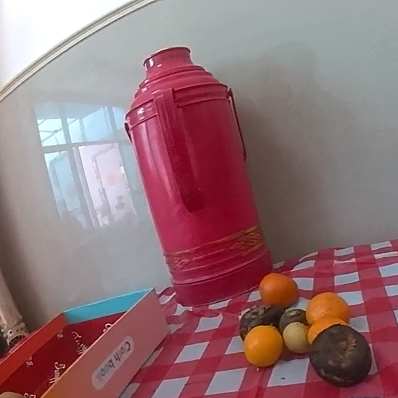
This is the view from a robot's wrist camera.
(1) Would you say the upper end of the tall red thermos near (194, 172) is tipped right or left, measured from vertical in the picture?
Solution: left
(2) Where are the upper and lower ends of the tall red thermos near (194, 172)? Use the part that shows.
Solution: (171, 47) and (225, 299)
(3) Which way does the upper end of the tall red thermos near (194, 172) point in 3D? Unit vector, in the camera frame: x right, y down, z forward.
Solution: (-0.25, -0.97, -0.03)
